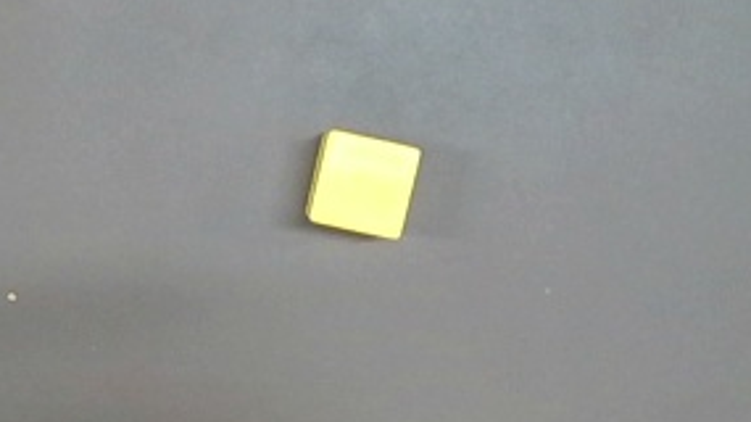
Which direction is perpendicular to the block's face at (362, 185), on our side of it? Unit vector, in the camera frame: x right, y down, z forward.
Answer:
x=0.12, y=0.09, z=-0.99
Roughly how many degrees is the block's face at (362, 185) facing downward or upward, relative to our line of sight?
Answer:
4° down
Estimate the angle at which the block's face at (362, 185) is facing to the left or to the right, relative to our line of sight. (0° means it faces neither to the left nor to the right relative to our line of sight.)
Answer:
6° right
